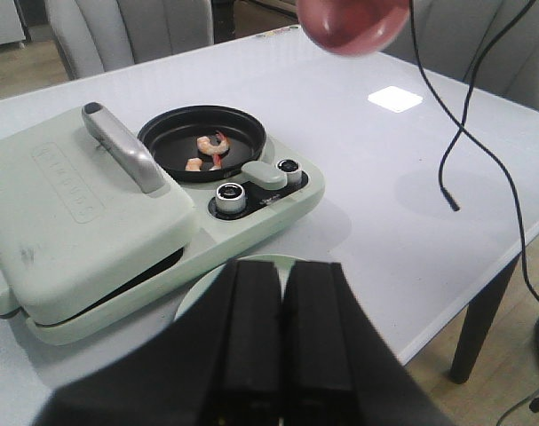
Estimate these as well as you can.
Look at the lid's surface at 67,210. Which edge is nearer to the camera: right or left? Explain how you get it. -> Normal (right, down, forward): [-0.08, -0.66, -0.75]
Result: the right edge
